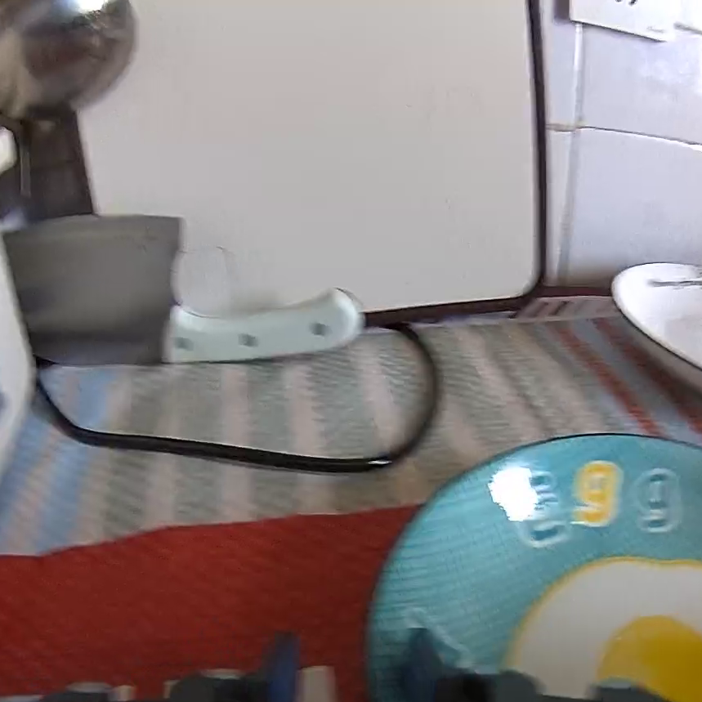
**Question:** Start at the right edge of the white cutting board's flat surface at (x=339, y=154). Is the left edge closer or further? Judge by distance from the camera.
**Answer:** Closer

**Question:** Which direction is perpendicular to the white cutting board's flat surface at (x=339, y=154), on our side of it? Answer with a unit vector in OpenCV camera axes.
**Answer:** x=0.17, y=0.36, z=-0.92

